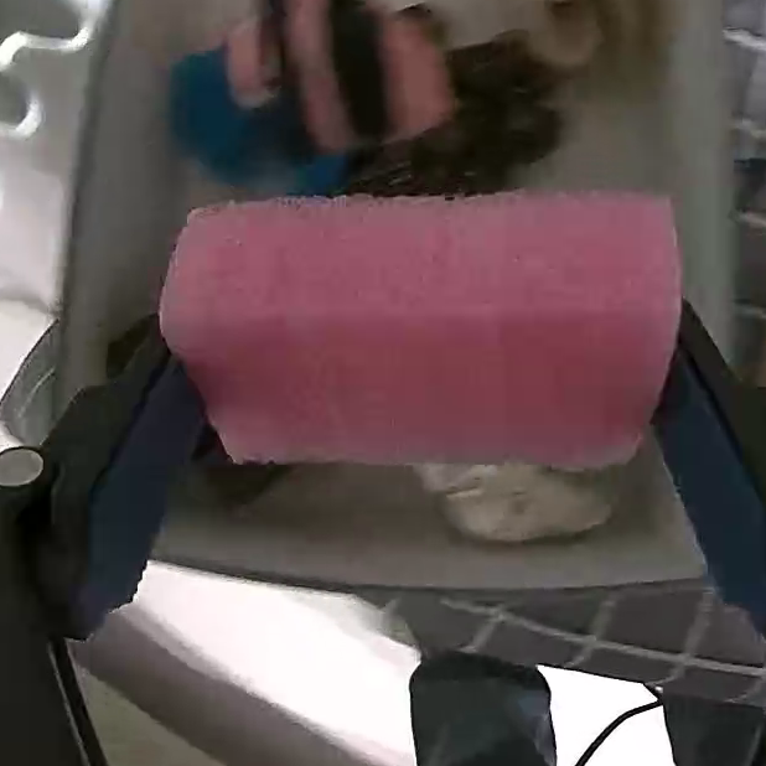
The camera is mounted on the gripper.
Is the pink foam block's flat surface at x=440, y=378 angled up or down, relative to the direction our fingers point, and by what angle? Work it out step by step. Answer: Normal (right, down, forward): [-0.13, 0.73, -0.68]
Fingers: [0.04, -0.58, 0.82]
Result: Down by 12 degrees.
